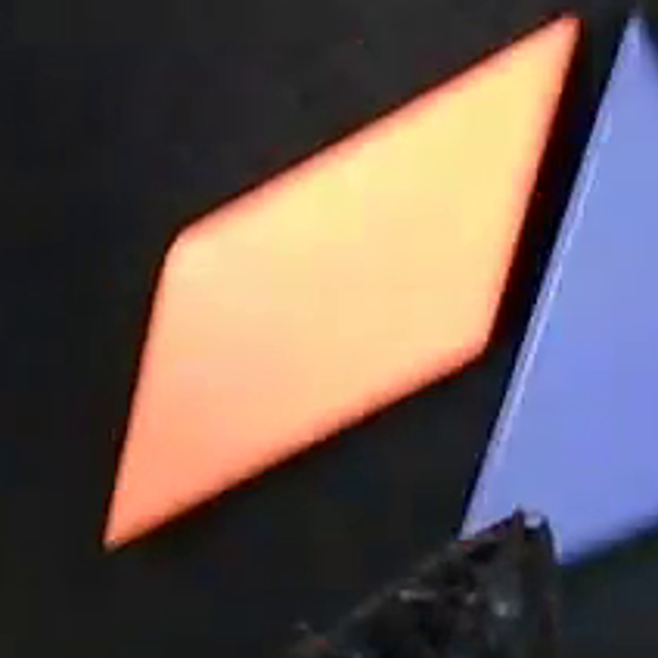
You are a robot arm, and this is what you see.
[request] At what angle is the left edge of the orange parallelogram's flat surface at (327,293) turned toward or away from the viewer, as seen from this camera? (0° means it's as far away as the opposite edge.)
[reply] 15° away from the viewer
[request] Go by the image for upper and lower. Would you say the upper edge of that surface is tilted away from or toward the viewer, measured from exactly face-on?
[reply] Toward the viewer
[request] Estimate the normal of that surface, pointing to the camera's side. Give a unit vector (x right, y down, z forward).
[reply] x=-0.24, y=0.21, z=-0.95
